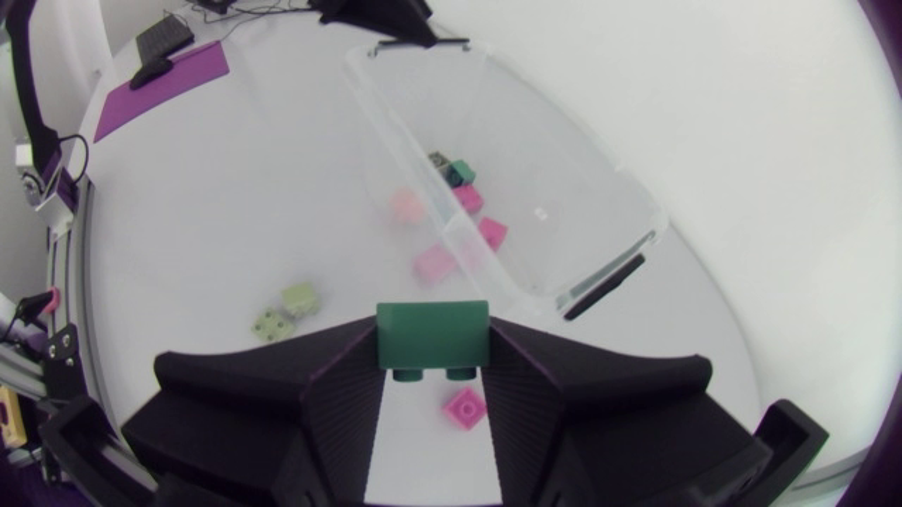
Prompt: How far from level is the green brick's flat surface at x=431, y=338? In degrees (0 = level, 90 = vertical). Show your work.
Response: Normal (right, down, forward): x=0.04, y=-0.12, z=-0.99
Up: x=0.23, y=-0.49, z=-0.84
Result: 25°

